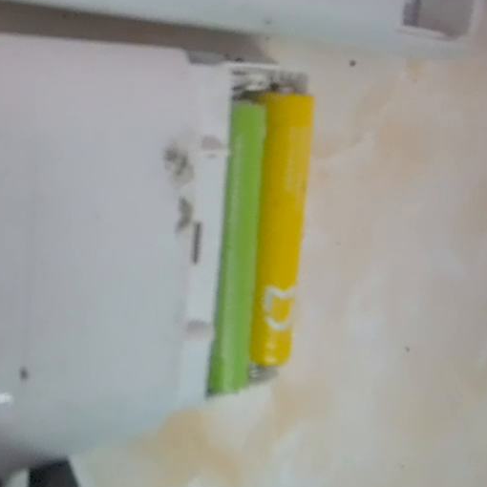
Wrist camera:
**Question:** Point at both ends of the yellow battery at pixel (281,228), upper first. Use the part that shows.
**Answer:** (290,94) and (271,367)

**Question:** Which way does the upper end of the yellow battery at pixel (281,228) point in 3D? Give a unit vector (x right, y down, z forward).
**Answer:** x=0.10, y=-0.98, z=-0.17

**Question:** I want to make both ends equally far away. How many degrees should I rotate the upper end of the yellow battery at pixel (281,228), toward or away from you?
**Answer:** Turn it away from me by 8°.

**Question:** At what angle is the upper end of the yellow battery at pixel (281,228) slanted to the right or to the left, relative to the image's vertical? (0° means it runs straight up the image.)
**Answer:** To the right by 4°.

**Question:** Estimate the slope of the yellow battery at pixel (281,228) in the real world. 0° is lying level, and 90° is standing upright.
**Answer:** 4°.

